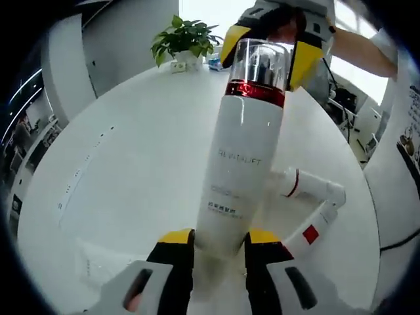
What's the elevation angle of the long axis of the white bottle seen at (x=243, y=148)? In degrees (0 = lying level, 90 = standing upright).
47°
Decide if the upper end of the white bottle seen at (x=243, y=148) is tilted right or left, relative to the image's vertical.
right
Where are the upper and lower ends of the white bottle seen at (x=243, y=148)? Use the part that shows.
(x=264, y=40) and (x=212, y=255)
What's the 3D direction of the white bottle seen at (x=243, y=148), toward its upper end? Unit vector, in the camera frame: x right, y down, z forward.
(0.22, -0.97, -0.11)
